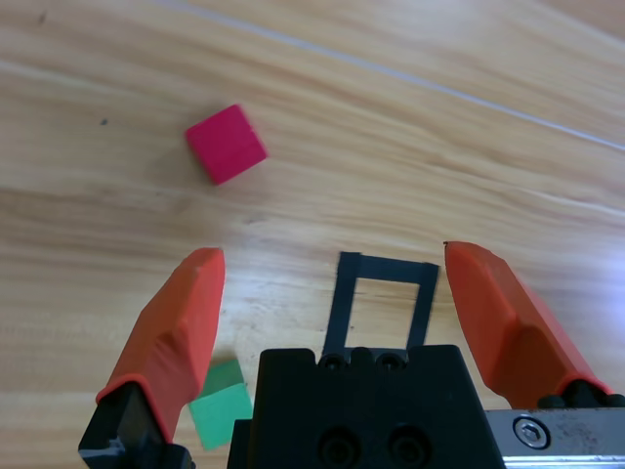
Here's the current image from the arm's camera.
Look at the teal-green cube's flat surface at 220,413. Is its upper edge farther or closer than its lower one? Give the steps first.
Normal (right, down, forward): x=0.29, y=0.10, z=-0.95
Result: closer

